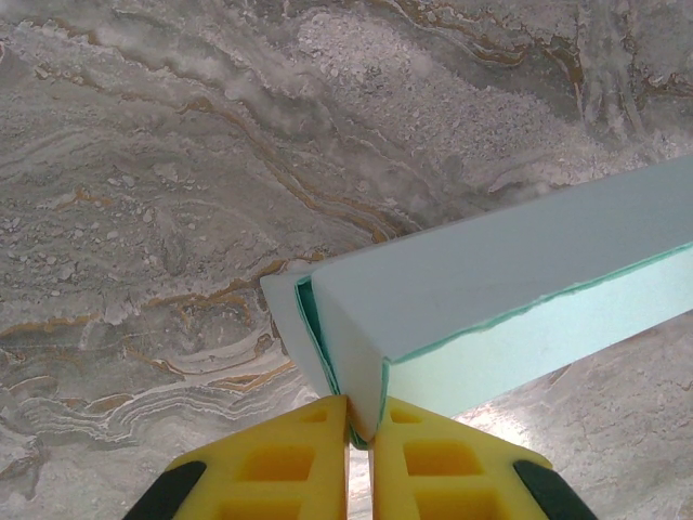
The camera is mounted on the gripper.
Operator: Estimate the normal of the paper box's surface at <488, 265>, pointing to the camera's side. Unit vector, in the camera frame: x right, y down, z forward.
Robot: [-0.06, -0.84, -0.54]
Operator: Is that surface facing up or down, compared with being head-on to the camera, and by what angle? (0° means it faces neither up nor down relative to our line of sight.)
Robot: Up by 57 degrees
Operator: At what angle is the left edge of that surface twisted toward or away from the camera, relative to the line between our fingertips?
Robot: Away by 2 degrees
